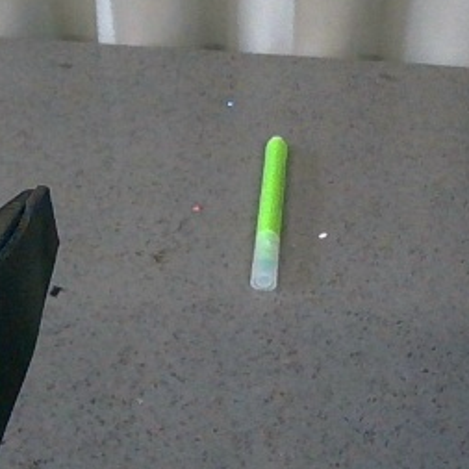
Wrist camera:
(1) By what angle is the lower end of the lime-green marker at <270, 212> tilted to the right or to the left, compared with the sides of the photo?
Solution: Left by 5°.
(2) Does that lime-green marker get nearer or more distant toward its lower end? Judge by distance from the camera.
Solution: Nearer.
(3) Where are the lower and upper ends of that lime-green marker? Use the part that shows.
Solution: <263, 290> and <277, 137>
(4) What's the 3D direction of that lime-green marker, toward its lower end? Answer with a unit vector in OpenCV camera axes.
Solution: [-0.10, 0.73, -0.67]
